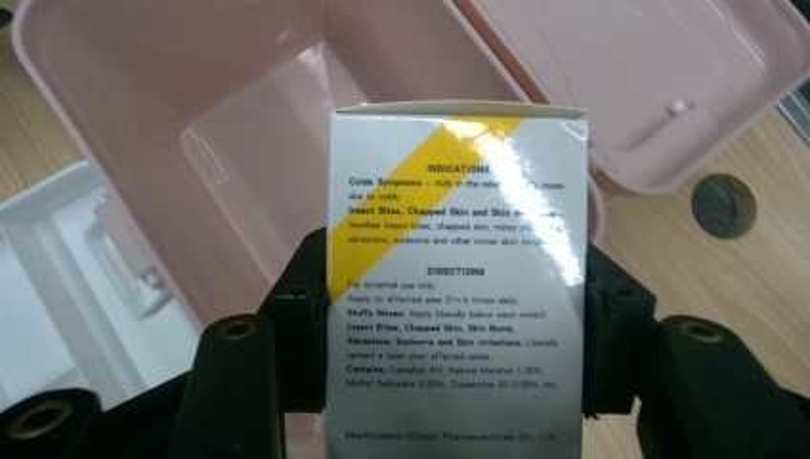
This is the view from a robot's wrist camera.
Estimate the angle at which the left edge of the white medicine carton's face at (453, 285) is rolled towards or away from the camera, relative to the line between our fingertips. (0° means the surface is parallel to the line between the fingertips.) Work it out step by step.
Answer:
Normal (right, down, forward): [0.00, -0.02, -1.00]
Line between the fingertips: [1.00, 0.01, 0.01]
Result: 0°.
